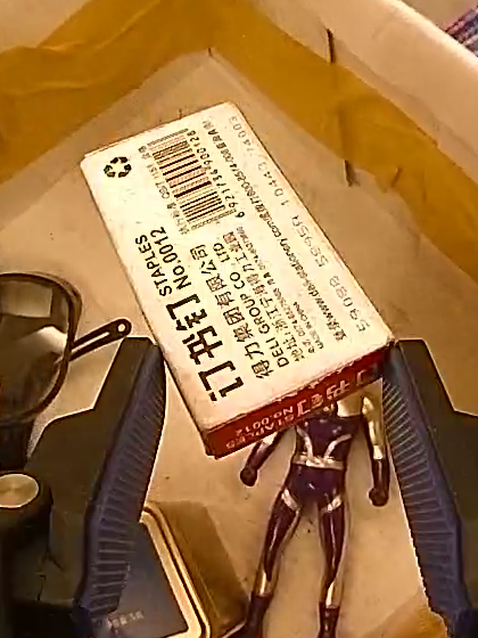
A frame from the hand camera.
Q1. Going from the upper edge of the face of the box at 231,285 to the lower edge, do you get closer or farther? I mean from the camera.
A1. Closer

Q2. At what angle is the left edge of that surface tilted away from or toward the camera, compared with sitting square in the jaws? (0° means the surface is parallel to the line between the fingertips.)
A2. 3° away from the camera

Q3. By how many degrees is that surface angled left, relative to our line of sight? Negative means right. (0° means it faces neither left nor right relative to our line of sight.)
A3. 6

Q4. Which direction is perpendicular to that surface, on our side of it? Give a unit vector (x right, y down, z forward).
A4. (-0.08, -0.47, -0.88)

